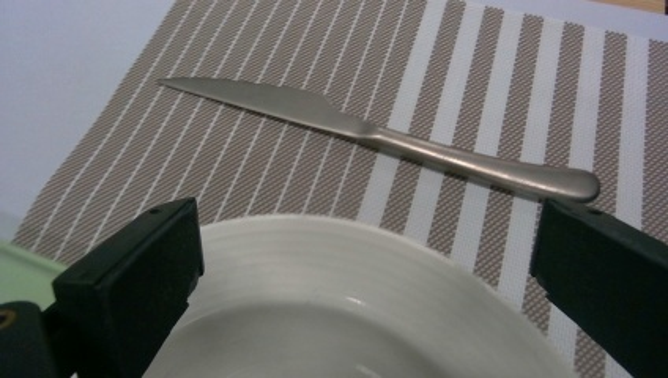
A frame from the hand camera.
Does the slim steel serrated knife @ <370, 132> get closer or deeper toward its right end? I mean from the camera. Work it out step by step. Ends: right <593, 203>; left <162, 67>
Axis, left to right (right, down, forward): (0.92, 0.33, -0.19)
Result: closer
